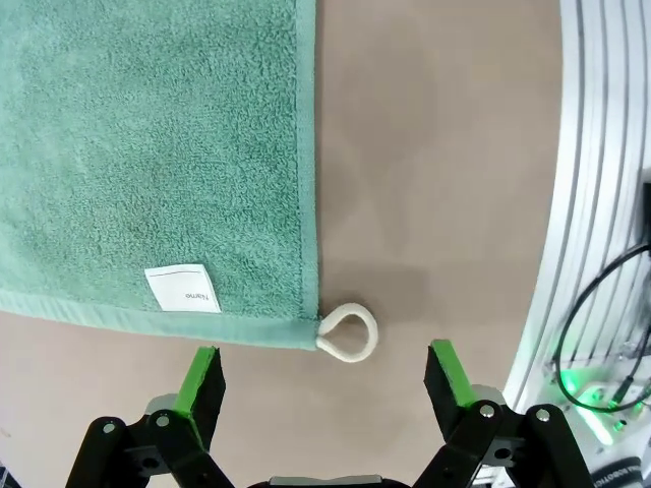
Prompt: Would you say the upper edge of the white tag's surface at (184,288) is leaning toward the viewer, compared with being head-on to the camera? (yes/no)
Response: Yes.

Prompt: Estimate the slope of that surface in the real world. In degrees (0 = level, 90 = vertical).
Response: 0 deg.

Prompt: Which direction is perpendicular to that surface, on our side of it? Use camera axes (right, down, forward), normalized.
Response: [-0.05, 0.35, -0.94]

